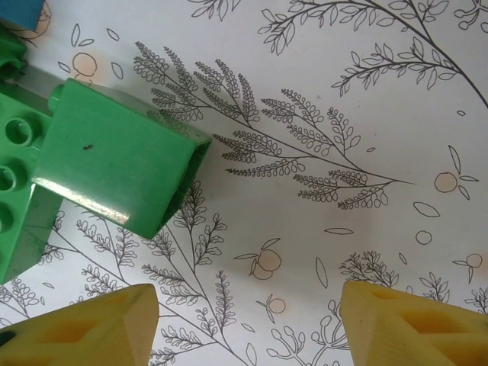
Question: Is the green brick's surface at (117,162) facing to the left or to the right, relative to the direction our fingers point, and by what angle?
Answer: 1° to the right

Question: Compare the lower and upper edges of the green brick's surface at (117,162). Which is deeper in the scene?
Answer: the lower edge

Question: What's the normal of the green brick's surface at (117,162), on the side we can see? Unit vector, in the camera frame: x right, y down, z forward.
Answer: (0.01, 0.21, -0.98)

